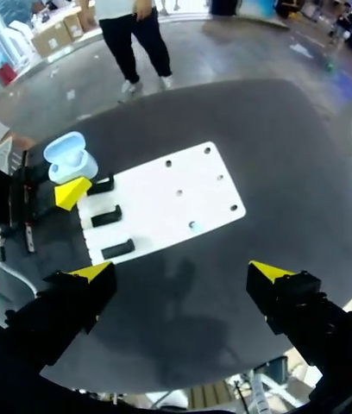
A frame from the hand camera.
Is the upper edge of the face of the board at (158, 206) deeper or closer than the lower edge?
deeper
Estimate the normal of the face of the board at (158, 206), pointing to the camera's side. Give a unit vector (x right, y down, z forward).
[-0.04, -0.19, -0.98]
